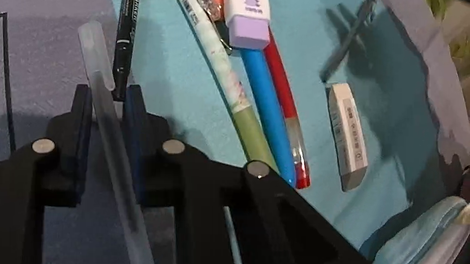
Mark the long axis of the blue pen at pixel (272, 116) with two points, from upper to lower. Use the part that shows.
(247, 46) and (290, 188)
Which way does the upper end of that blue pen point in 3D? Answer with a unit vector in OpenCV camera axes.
[-0.28, -0.95, 0.09]
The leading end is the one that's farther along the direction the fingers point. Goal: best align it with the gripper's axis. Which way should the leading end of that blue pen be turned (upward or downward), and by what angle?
Turn it down by 41°
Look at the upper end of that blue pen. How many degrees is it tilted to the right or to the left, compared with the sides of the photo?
Left by 17°
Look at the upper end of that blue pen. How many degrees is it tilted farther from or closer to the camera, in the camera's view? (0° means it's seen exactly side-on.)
Farther by 6°
